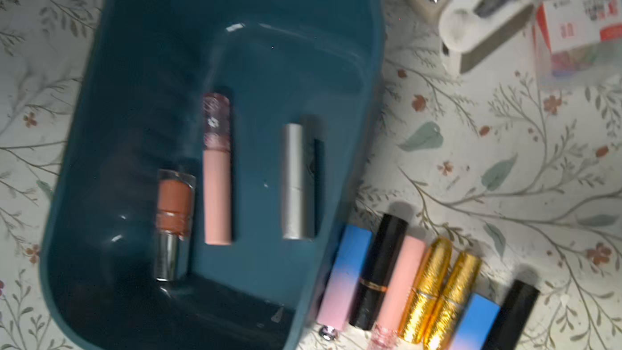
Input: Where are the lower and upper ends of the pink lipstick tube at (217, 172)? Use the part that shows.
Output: (218, 244) and (216, 93)
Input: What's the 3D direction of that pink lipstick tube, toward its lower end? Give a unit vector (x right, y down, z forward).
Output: [-0.03, 0.97, -0.24]
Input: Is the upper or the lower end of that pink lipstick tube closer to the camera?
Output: The lower end.
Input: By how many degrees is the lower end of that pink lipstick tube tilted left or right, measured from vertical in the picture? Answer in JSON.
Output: {"direction": "none", "degrees": 0}
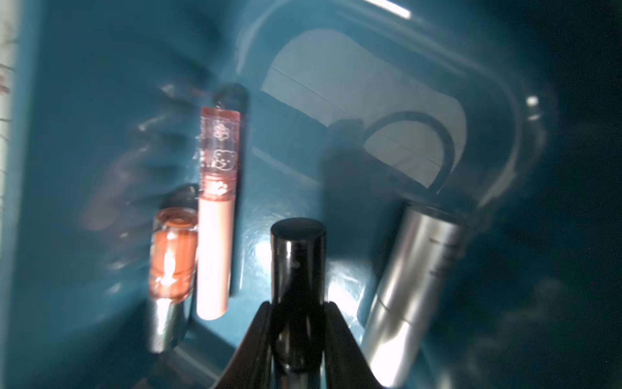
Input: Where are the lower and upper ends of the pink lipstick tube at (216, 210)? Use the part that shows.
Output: (211, 319) and (220, 108)
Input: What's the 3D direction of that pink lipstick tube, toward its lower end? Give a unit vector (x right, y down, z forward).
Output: [-0.15, 0.95, 0.26]
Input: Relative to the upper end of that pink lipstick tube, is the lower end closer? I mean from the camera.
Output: Nope.
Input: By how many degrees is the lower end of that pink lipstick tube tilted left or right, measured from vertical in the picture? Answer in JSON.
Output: {"direction": "left", "degrees": 2}
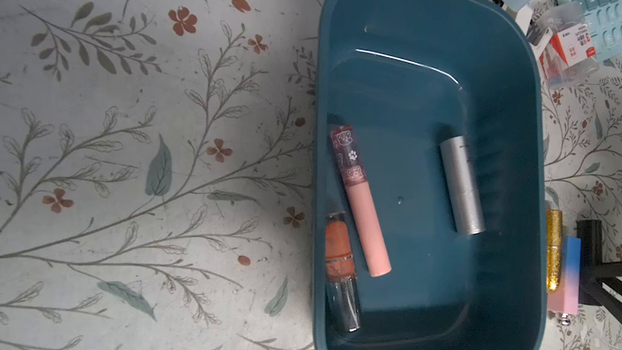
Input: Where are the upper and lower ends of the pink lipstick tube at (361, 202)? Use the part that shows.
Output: (339, 126) and (382, 275)
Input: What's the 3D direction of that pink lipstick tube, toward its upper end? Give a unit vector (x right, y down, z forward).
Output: [-0.29, -0.95, 0.10]
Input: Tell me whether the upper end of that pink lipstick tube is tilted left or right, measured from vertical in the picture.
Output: Left.
